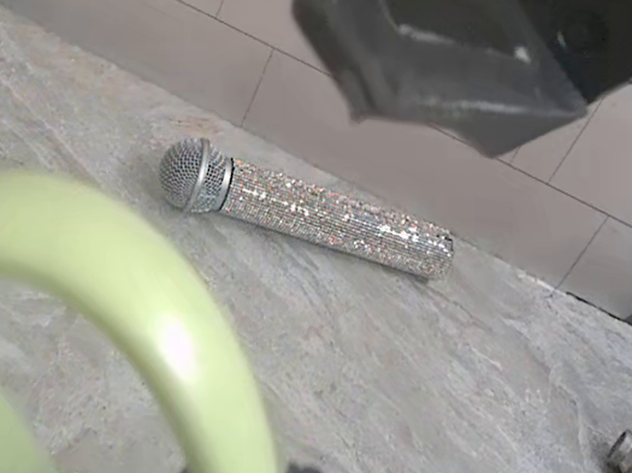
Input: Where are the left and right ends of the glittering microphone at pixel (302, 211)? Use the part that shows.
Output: (160, 166) and (451, 258)
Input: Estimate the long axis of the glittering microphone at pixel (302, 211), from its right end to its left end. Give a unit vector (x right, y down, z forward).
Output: [-0.90, -0.24, -0.37]
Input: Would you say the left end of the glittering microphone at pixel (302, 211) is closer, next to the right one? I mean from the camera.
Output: yes
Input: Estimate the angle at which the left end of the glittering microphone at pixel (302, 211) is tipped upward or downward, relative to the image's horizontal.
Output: up by 17°
